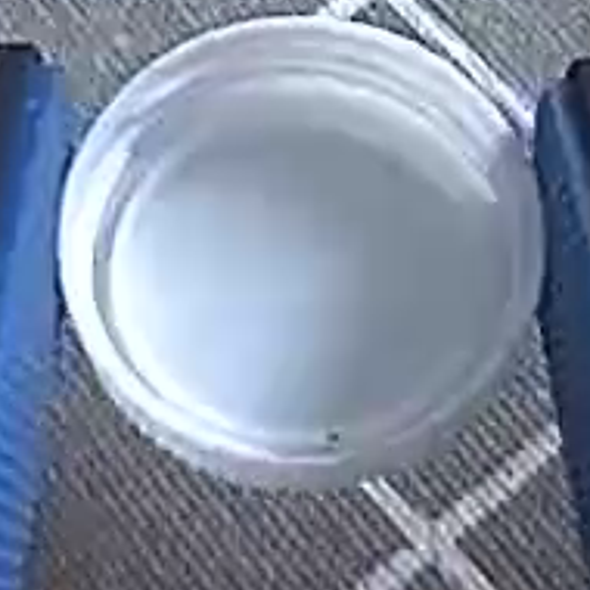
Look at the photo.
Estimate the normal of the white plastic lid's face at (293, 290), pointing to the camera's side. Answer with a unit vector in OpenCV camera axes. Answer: [0.00, -0.09, -1.00]
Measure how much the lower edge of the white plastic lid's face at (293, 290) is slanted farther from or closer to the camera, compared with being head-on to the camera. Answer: 6° closer
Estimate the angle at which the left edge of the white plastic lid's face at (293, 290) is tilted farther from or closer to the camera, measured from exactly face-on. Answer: 0°
